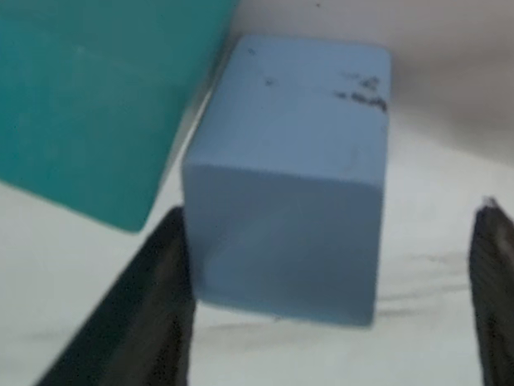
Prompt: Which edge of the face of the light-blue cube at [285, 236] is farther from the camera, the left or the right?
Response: Left

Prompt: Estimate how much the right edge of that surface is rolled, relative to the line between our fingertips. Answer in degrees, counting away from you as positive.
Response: -6

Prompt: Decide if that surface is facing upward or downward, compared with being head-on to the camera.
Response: Down

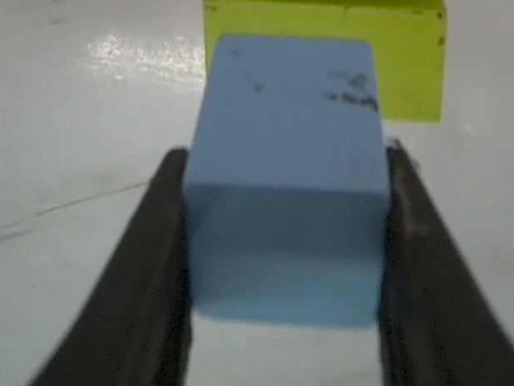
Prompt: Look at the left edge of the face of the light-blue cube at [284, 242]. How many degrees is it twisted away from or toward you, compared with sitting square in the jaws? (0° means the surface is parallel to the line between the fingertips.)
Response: 2° away

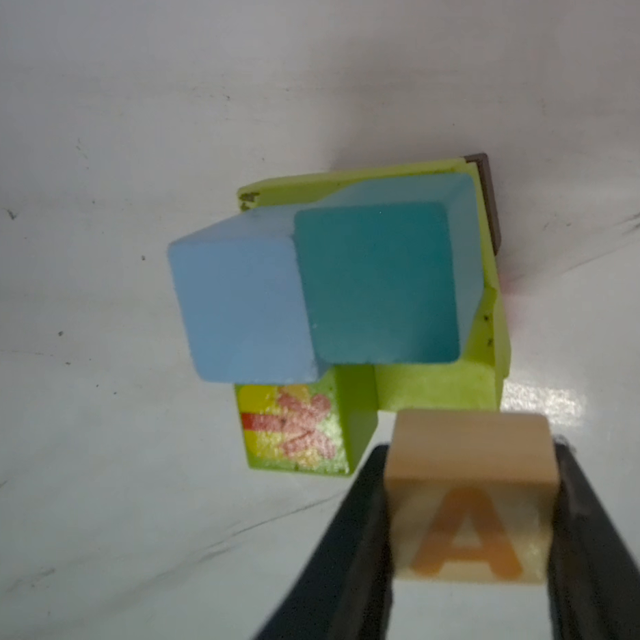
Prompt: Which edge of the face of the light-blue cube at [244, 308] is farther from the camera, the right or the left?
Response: Left

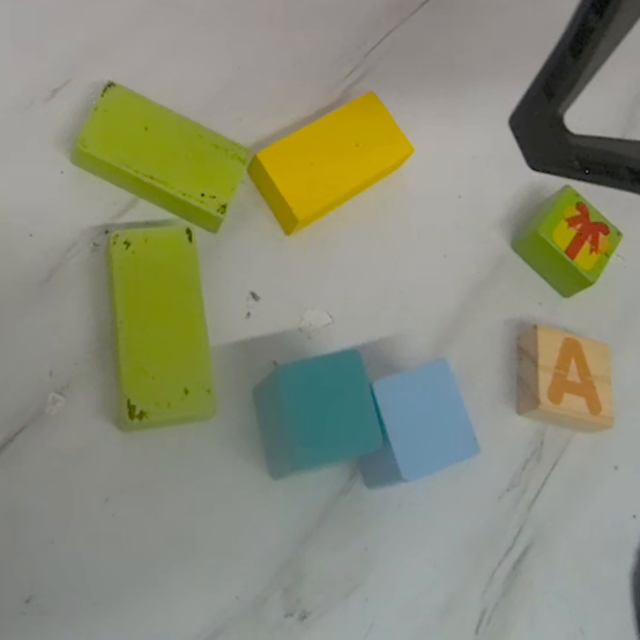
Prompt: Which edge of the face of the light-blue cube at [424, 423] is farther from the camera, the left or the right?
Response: Right

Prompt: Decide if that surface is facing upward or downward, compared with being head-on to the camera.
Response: Up

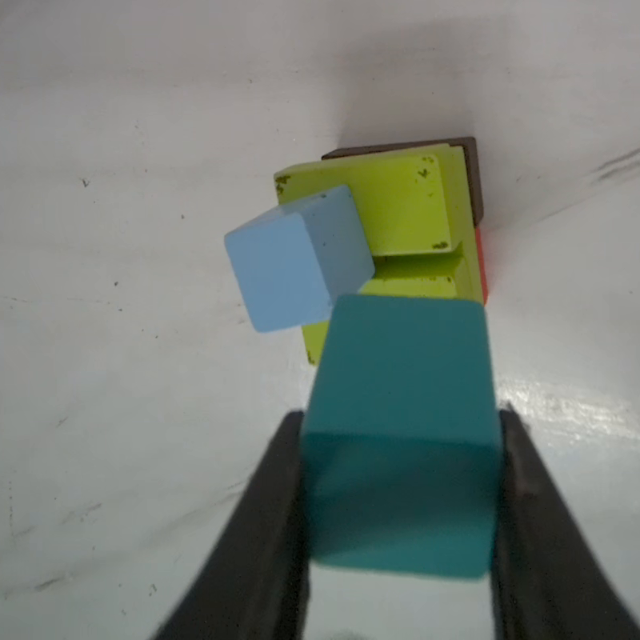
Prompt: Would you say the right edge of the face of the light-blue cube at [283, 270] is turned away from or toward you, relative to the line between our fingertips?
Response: Toward

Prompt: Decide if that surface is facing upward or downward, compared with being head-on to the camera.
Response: Down

